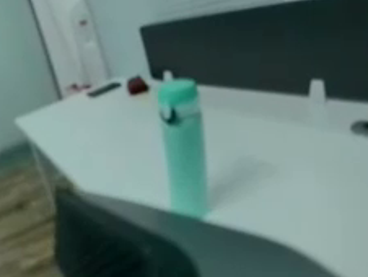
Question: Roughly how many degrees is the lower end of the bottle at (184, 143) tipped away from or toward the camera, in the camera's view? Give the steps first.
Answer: Ends: lower (188, 218); upper (174, 72)
Axis, upper to lower (right, down, forward): x=0.09, y=0.87, z=0.48
Result: 32 degrees away

